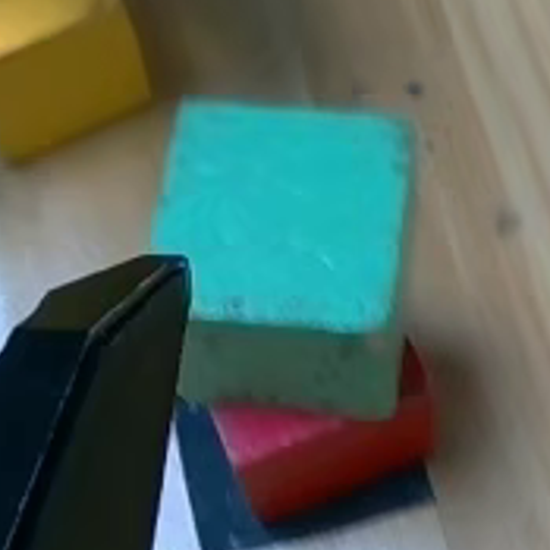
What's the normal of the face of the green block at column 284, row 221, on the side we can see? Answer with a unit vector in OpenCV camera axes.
[-0.10, -0.44, -0.89]

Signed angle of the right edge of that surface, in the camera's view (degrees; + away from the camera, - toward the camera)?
-6

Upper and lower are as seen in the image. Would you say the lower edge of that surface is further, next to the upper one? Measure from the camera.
no

